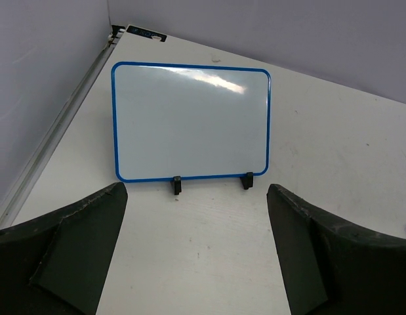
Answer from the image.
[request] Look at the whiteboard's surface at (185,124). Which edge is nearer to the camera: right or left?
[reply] The left edge.
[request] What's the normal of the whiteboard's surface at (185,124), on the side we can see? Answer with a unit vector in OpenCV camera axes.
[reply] (0.24, 0.14, -0.96)
